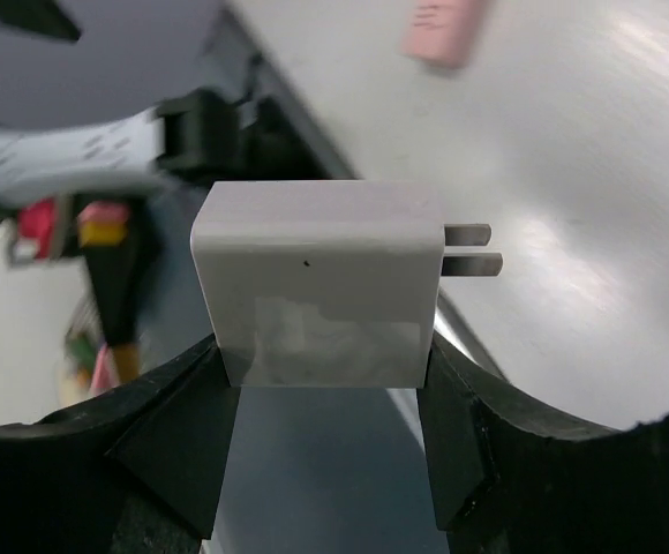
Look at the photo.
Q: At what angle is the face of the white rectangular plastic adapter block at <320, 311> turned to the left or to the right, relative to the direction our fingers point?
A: 1 degree left
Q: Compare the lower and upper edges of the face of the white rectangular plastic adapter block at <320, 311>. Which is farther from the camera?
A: lower
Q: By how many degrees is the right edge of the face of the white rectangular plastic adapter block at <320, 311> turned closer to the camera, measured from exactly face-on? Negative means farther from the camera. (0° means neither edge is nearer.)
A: 5
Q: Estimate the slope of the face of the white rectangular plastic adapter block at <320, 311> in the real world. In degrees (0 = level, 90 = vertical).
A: 55 degrees
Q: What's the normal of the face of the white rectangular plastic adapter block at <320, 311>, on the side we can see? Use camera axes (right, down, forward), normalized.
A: (-0.04, 0.63, -0.78)
